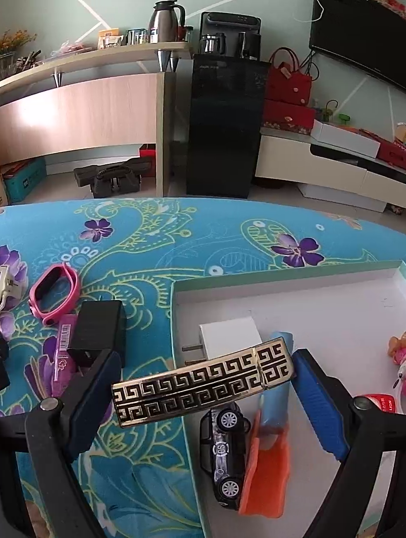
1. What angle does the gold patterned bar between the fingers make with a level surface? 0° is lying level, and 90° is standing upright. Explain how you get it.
Ends: left 115,409; right 290,356
Axis, right to left (right, down, forward): (-0.95, 0.23, -0.20)
Up: (0.05, -0.70, -0.72)
Result: 4°
